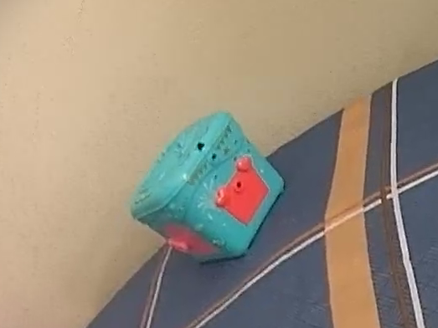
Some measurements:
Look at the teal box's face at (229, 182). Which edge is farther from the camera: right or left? The right edge
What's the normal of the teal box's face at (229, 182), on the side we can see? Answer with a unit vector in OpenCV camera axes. (0.57, -0.09, -0.82)
